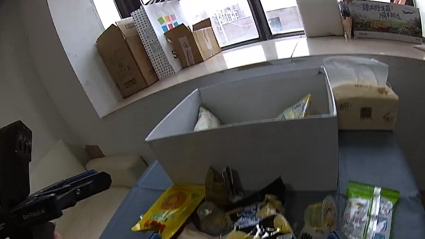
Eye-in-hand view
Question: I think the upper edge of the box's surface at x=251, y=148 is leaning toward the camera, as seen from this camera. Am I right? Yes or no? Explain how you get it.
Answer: Normal (right, down, forward): x=-0.38, y=0.51, z=-0.77
Result: yes

